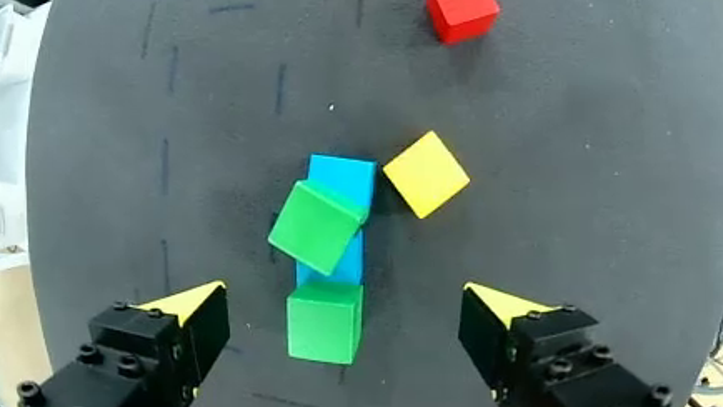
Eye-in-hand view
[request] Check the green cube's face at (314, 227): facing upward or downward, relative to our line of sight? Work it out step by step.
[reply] Normal (right, down, forward): (-0.12, 0.08, -0.99)
Result: Down
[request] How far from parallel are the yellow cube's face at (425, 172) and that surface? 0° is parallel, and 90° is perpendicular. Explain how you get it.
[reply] Normal (right, down, forward): (-0.11, 0.07, -0.99)
Other normal: (-0.12, 0.08, -0.99)
Result: 1 degree
